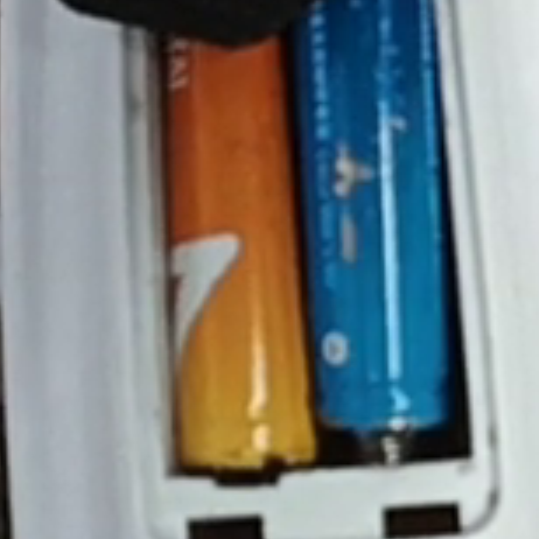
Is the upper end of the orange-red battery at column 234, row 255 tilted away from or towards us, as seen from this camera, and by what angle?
away by 11 degrees

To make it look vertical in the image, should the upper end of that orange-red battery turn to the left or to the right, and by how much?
turn it right by 4 degrees

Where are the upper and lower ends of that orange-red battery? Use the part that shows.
column 220, row 39 and column 251, row 471

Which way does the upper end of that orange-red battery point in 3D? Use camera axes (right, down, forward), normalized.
(-0.08, -0.98, 0.18)

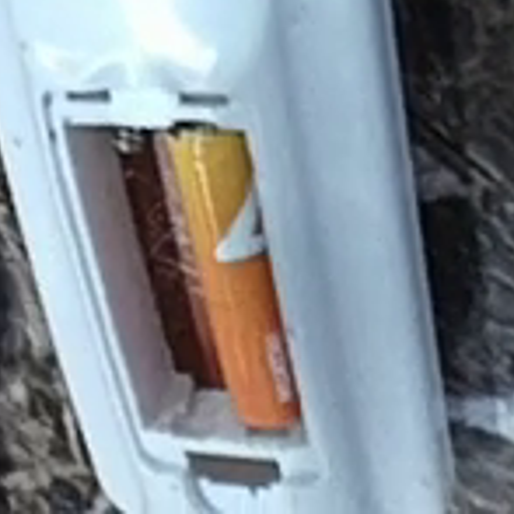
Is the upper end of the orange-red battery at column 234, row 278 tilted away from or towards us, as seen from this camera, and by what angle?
towards by 33 degrees

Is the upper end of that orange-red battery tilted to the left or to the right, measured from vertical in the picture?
left

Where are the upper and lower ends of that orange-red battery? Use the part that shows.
column 200, row 125 and column 272, row 431

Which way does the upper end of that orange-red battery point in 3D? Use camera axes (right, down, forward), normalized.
(-0.17, -0.83, -0.53)

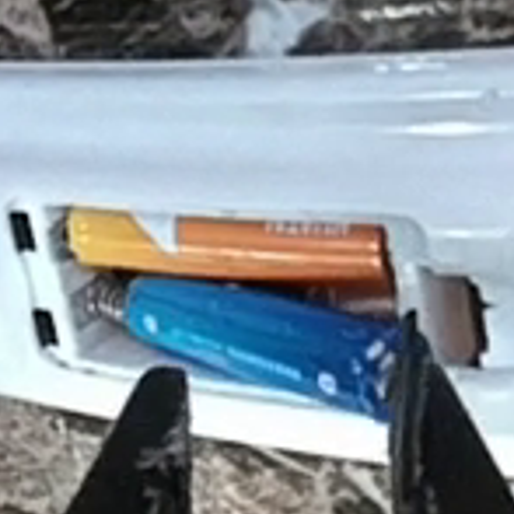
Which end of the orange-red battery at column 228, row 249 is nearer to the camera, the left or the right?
right

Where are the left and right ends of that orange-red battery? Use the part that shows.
column 67, row 235 and column 390, row 257

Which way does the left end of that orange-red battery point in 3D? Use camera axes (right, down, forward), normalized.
(-0.85, -0.05, 0.53)

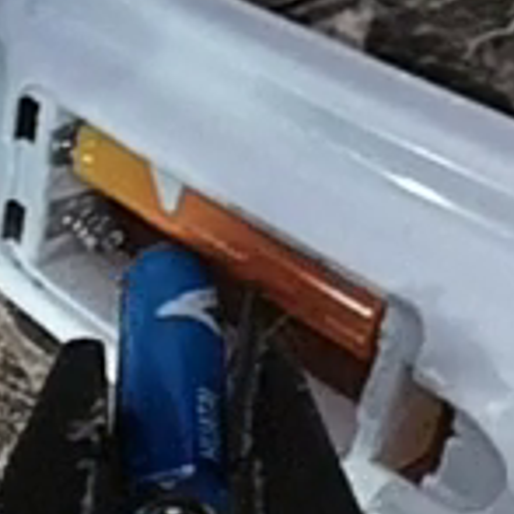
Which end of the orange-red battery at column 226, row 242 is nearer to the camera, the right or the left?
right

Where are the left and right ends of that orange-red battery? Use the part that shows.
column 70, row 143 and column 386, row 337

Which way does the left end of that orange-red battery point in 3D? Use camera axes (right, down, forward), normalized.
(-0.72, -0.45, 0.52)

